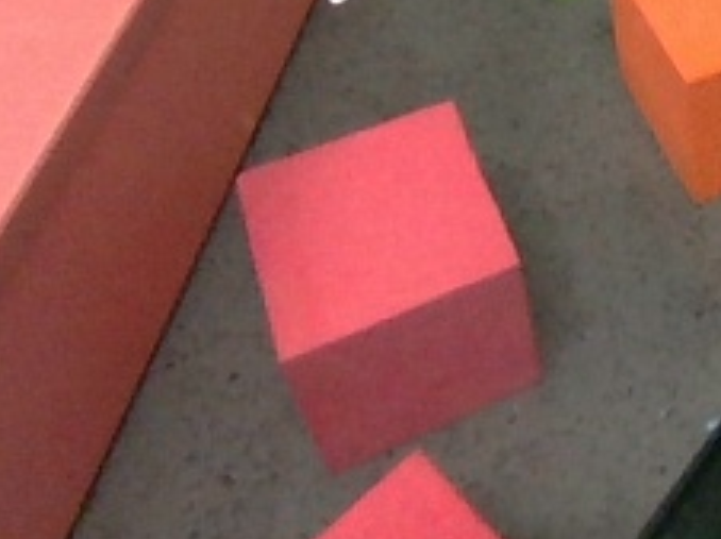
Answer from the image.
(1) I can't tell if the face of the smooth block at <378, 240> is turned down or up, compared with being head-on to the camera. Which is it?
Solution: up
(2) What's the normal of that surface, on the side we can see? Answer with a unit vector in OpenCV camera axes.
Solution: x=-0.23, y=-0.57, z=-0.79
